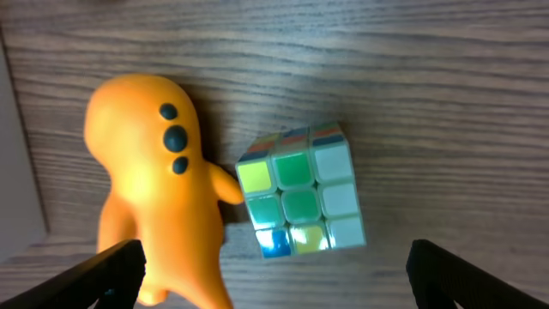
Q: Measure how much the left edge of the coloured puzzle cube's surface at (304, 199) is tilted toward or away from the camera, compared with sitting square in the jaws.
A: Away by 8°
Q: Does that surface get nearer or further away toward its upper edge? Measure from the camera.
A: Nearer
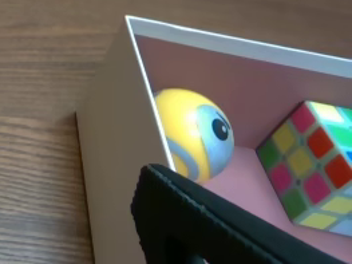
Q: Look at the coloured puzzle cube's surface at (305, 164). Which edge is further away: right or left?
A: Left
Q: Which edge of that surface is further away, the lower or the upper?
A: Upper
